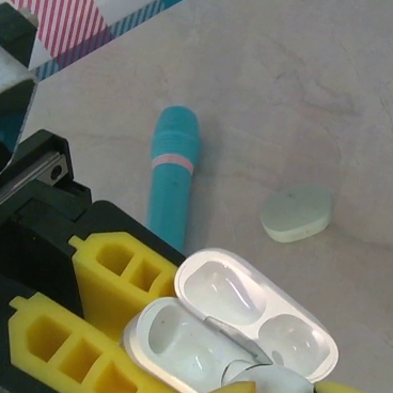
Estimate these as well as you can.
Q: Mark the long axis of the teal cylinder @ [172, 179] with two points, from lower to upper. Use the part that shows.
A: [165, 250] and [179, 105]
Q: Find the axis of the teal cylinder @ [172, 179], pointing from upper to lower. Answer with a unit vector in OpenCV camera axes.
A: (-0.07, 0.89, -0.46)
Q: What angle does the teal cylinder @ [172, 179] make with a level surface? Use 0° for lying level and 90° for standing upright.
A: 8°.
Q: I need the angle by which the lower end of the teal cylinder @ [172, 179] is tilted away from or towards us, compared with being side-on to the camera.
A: 30° towards us.
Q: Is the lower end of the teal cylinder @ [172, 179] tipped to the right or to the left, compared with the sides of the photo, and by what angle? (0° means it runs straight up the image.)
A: 6° to the left.
